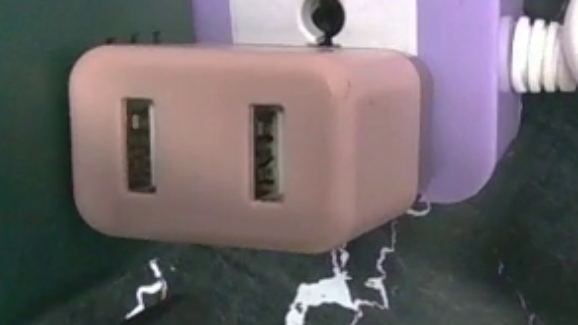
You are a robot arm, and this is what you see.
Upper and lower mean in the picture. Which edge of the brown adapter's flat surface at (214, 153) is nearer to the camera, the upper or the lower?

upper

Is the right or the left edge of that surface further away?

left

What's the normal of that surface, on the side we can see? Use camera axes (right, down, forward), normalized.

(-0.37, 0.16, -0.92)

